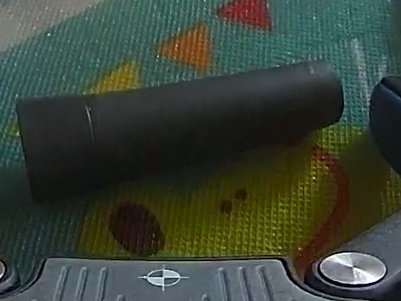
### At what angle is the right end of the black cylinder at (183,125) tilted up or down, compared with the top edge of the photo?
11 degrees up

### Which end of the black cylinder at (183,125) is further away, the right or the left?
The right end

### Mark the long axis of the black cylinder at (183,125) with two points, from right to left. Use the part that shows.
(341,89) and (22,152)

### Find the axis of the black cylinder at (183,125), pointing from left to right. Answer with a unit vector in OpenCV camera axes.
(0.91, -0.20, 0.37)

